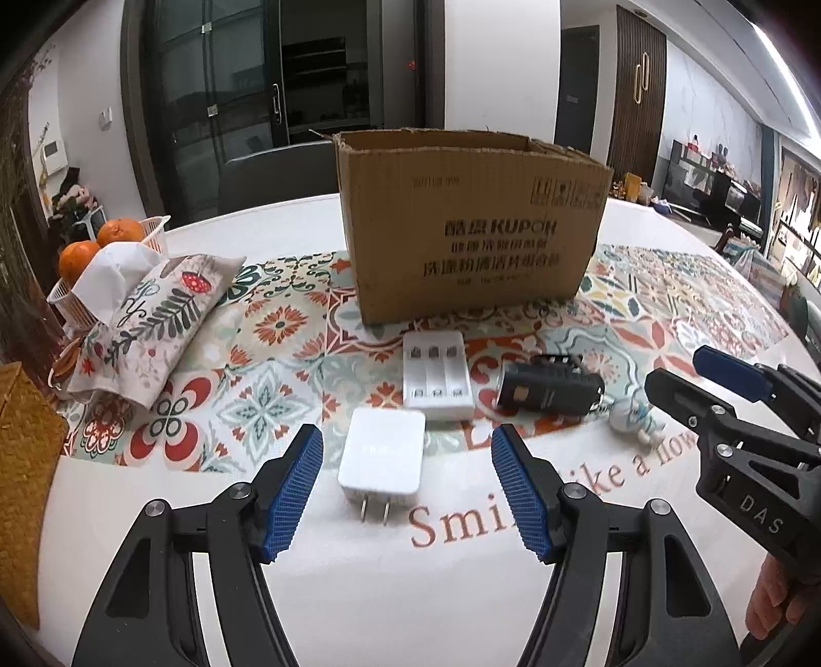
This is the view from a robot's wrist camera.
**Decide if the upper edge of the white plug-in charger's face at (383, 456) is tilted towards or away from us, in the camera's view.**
away from us

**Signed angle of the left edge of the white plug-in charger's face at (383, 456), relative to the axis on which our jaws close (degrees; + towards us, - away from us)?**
-1

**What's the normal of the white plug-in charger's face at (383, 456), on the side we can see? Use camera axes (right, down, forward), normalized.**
x=0.00, y=-0.75, z=-0.67

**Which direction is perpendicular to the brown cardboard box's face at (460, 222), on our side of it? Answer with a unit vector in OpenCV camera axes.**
x=0.23, y=0.67, z=-0.70

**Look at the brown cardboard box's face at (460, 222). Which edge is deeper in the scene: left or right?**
the right edge

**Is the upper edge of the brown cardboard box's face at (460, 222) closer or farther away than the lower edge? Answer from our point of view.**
closer

